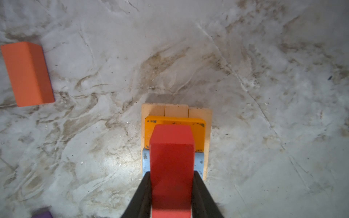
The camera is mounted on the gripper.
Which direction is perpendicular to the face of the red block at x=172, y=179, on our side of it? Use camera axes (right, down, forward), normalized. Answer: x=0.03, y=0.19, z=-0.98
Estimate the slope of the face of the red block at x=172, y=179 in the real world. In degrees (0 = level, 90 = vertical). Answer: 3 degrees.
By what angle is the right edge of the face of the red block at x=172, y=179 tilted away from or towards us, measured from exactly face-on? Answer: Away from us by 1 degree.
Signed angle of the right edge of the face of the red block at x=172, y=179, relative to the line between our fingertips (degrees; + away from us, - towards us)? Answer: 0
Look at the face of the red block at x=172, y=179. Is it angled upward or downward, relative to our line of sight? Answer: Downward.
